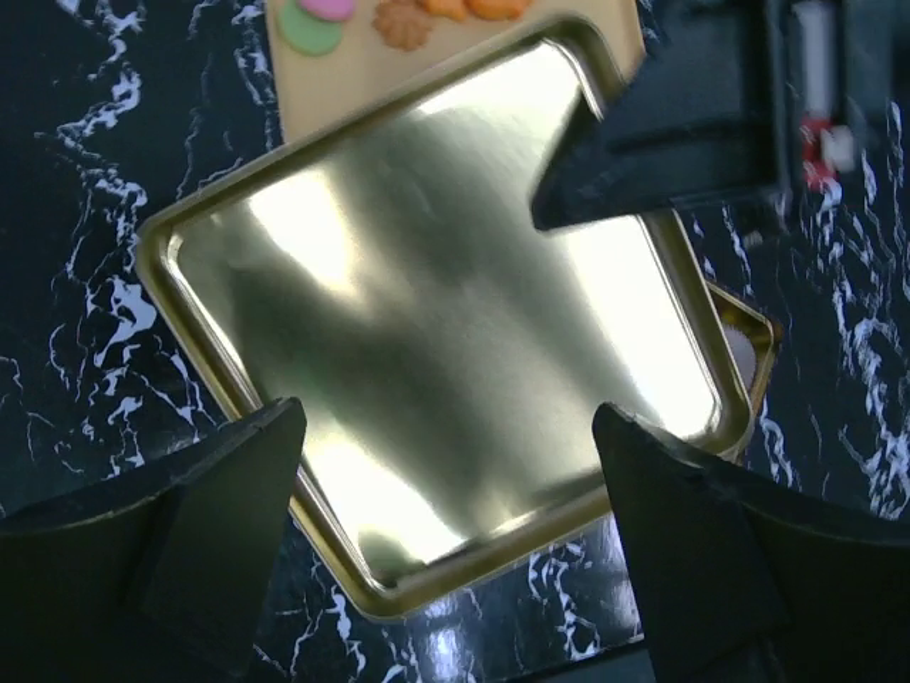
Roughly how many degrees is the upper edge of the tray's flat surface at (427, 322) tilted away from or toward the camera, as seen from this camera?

8° toward.

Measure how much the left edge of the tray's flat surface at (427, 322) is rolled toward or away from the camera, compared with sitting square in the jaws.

5° toward.

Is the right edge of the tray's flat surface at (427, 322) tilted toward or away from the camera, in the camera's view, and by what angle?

2° away.

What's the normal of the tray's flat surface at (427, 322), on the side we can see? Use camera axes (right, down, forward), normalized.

(0.09, 0.17, -0.98)

